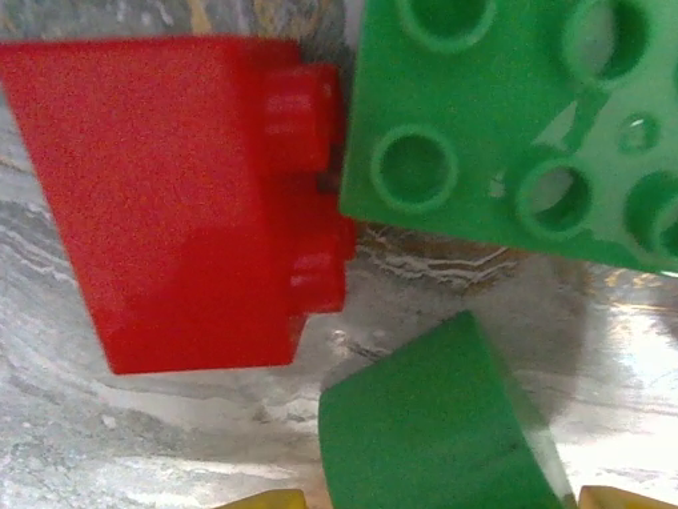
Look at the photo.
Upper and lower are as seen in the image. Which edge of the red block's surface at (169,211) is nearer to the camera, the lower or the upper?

The upper edge.

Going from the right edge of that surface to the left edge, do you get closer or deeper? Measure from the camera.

Deeper.

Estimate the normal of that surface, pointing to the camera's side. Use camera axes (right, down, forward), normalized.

x=-0.09, y=0.34, z=-0.93

